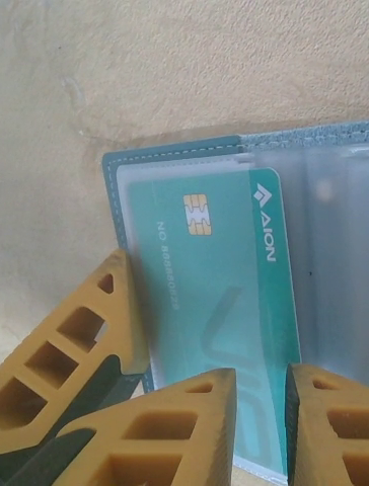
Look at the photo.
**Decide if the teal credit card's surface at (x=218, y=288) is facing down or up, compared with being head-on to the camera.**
down

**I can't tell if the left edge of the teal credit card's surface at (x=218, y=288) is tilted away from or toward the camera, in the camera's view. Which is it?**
away

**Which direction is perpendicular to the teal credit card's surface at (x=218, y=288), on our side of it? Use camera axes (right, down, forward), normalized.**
(-0.69, 0.26, -0.67)

